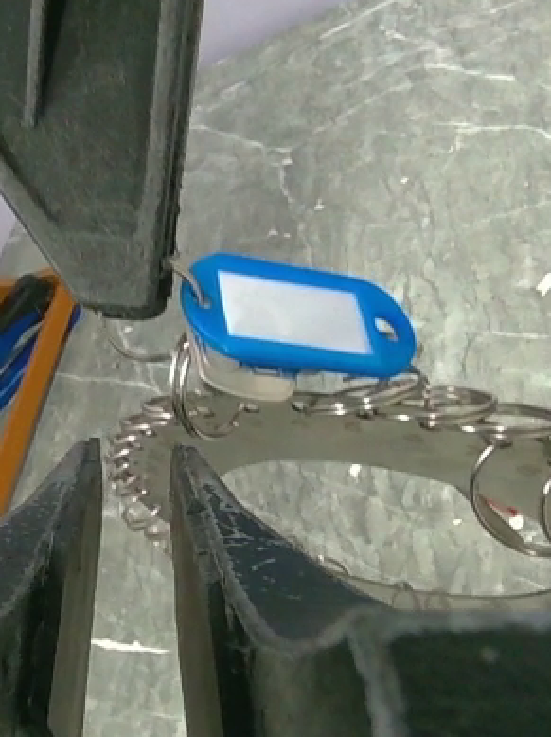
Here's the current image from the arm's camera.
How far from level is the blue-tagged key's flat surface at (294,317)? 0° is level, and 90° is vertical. 50 deg
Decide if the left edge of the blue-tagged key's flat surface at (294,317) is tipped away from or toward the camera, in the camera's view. Toward the camera
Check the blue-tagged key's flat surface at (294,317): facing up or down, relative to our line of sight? Up
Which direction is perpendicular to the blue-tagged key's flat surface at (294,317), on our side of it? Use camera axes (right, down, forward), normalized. (0.35, -0.42, -0.84)
